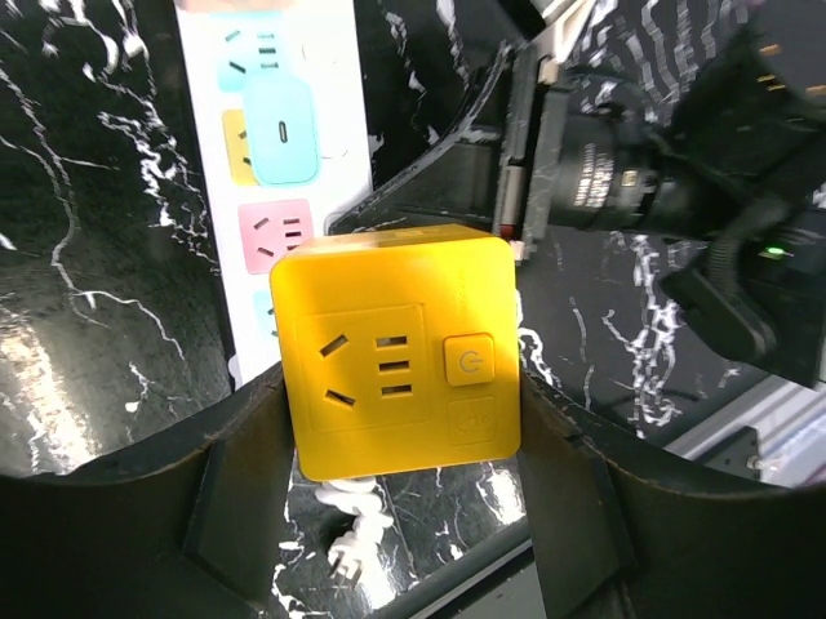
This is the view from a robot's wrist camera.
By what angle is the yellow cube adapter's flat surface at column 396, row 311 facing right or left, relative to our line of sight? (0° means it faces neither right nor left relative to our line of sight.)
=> 2 degrees right
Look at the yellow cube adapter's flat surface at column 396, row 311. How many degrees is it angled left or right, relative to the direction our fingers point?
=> 5 degrees right
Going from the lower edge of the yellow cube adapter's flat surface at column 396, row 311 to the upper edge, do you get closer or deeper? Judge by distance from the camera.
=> closer
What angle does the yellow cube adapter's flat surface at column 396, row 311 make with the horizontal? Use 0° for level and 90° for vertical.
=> 22 degrees
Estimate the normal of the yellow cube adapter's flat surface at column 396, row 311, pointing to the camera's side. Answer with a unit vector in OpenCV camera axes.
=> [0.06, 0.21, -0.98]
